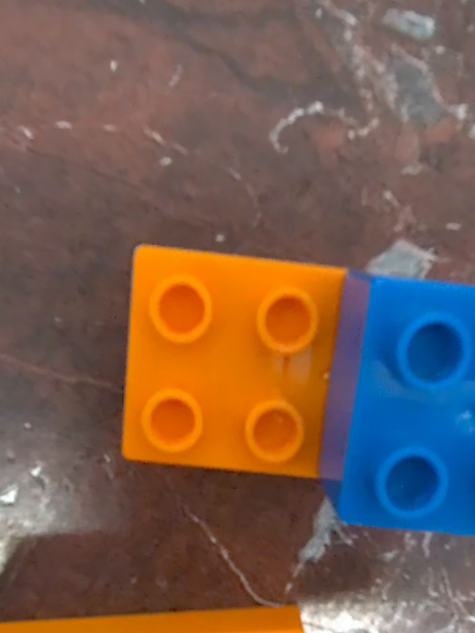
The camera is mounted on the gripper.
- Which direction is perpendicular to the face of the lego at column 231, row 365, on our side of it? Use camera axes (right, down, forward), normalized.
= x=0.01, y=0.10, z=-0.99
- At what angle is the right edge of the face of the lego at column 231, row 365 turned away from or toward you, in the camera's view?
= 0°
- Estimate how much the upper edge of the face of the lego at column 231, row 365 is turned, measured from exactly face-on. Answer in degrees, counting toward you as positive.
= 10
